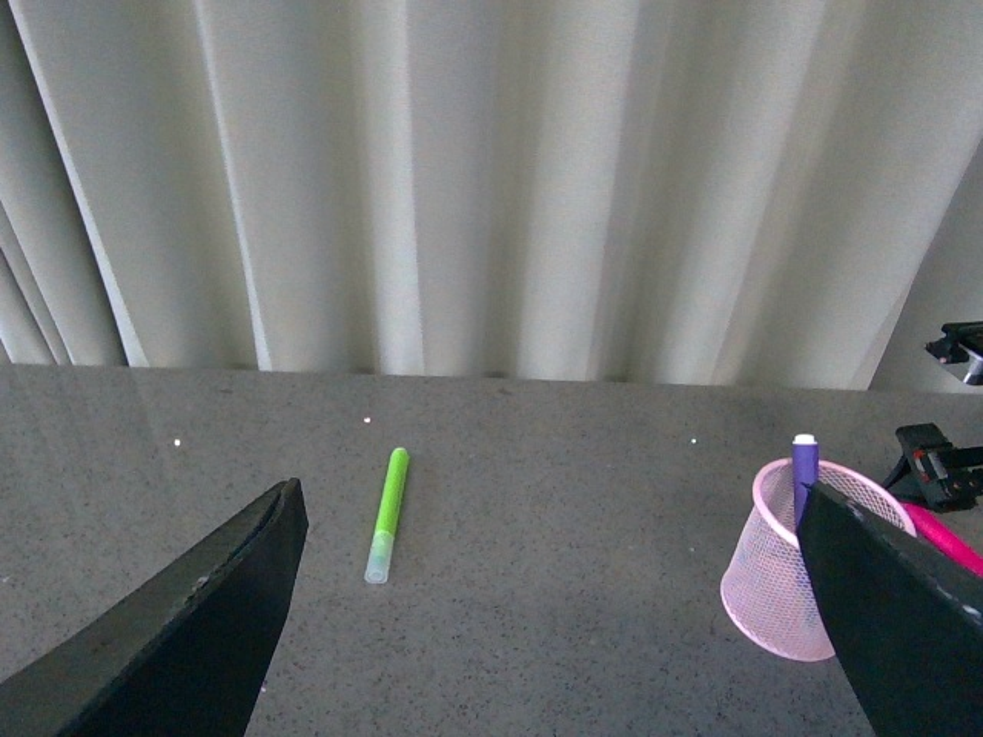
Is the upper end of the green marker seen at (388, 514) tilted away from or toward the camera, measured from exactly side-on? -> Away
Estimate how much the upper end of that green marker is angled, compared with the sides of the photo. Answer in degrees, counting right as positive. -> 11
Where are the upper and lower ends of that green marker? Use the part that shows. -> (401, 447) and (374, 583)
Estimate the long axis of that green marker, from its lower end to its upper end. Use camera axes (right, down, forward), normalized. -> [0.01, -0.56, 0.83]
